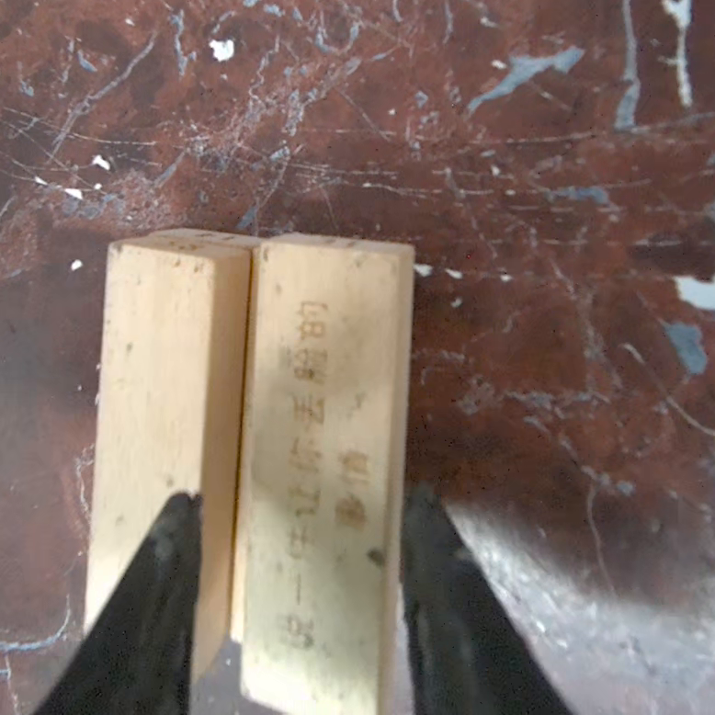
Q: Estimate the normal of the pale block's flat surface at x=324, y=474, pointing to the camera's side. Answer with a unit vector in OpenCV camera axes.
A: [-0.24, 0.26, -0.94]
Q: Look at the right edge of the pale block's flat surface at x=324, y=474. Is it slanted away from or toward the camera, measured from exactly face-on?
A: toward
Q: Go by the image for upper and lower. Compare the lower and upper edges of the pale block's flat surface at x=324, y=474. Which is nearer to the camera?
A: upper
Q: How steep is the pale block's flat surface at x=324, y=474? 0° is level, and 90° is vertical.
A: 3°
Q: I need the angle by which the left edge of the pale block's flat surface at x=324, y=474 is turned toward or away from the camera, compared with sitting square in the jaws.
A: away by 20°
